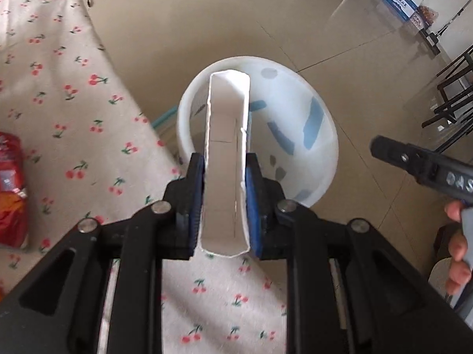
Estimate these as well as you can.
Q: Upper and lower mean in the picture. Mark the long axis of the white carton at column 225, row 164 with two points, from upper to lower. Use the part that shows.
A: column 229, row 70 and column 221, row 256
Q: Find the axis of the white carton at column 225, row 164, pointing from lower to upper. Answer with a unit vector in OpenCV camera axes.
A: (0.03, -0.98, 0.22)
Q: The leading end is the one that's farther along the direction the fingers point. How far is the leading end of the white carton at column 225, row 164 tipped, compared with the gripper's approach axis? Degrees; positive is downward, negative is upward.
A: -44
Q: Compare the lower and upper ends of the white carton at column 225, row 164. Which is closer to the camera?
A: the lower end
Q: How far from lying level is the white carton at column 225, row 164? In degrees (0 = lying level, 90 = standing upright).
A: 3°
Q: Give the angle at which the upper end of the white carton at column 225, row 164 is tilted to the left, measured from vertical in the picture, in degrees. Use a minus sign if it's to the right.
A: -3
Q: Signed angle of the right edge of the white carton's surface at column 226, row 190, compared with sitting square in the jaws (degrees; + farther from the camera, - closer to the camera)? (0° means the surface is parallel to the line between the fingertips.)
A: 4
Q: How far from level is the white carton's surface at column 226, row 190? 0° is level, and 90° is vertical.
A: 14°
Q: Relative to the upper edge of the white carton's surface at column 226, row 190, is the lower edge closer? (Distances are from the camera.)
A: yes
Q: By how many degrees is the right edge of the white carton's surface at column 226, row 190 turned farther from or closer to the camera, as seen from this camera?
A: 6° farther from the camera
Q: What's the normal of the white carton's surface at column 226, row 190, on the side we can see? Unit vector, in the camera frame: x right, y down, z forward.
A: (0.14, -0.24, -0.96)
